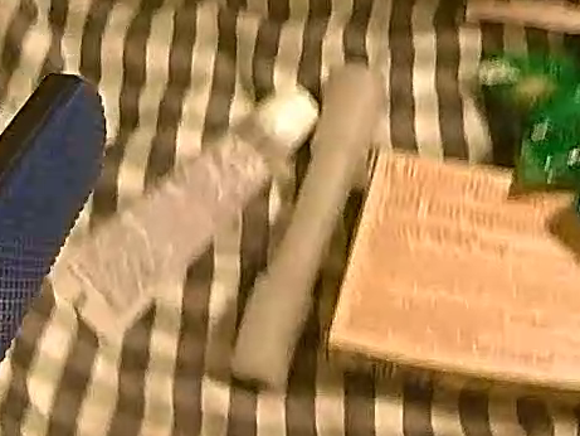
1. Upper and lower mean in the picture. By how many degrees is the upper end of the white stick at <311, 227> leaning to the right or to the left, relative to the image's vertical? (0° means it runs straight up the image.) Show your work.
Ends: upper <374, 70>; lower <248, 381>
Result: 22° to the right.
